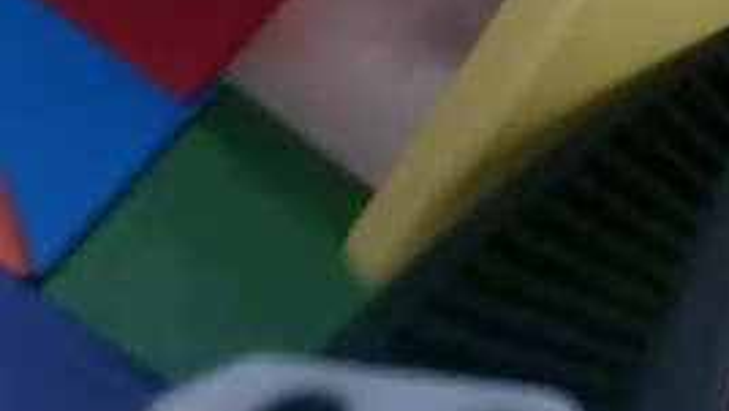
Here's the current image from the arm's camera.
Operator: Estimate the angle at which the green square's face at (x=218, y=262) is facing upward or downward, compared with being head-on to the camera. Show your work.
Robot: Normal (right, down, forward): x=-0.19, y=0.42, z=-0.89
Result: Downward by 27°
